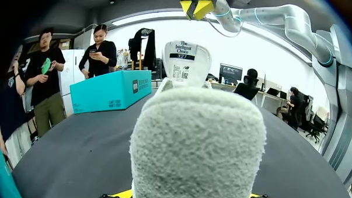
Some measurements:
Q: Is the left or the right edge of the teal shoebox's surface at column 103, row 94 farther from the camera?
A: left
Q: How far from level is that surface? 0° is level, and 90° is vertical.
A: 90 degrees
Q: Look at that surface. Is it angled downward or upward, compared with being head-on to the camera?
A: down
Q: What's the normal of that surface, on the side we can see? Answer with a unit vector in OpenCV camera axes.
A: [-0.09, 0.21, -0.97]
